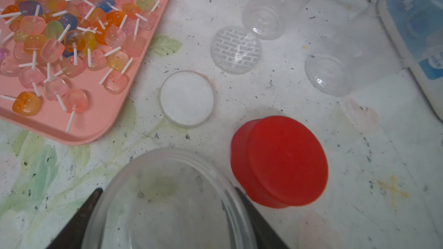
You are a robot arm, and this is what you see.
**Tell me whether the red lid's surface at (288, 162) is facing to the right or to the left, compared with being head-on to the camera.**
right

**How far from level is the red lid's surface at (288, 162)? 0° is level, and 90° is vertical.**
1 degree

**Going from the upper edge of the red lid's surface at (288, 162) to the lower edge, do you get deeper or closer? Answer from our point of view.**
closer

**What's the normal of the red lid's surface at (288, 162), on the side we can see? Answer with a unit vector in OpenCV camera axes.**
(0.30, -0.27, -0.91)

